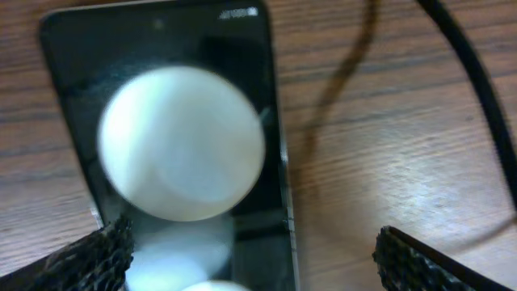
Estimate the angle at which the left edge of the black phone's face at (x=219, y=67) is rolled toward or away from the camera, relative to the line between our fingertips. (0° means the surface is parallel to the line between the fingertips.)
8 degrees toward
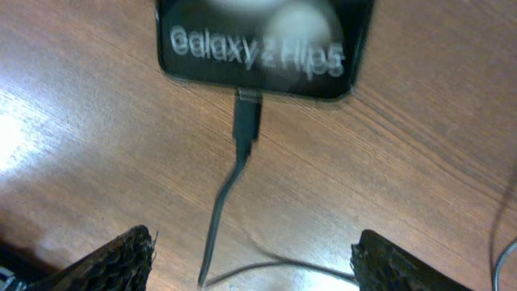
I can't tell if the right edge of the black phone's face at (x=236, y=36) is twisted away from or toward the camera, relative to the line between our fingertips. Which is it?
toward
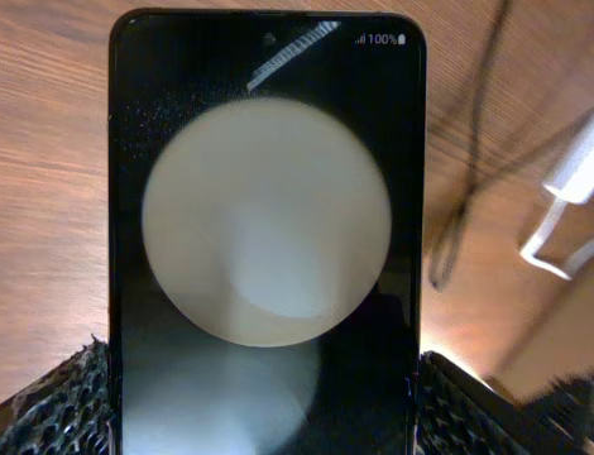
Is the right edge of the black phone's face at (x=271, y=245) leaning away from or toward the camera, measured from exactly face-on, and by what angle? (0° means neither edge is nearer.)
3 degrees away
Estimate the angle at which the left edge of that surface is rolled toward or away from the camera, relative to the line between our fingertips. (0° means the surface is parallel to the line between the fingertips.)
3 degrees toward
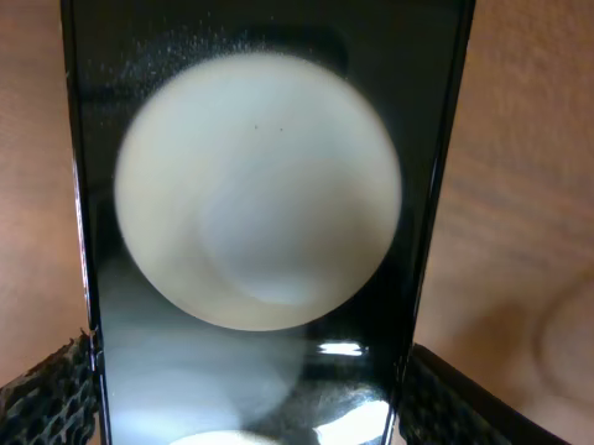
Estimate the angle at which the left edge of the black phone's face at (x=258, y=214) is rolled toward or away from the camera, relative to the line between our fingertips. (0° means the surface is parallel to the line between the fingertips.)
1 degree toward
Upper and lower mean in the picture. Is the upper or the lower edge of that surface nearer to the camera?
upper
